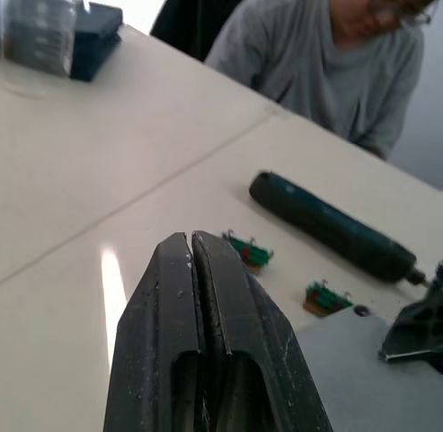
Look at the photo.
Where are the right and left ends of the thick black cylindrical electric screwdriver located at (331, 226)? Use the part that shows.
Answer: (424, 283) and (254, 179)
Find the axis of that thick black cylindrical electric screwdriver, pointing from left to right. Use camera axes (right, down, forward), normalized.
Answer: (0.82, 0.55, -0.14)
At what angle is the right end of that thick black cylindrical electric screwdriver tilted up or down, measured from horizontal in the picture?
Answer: 31 degrees down
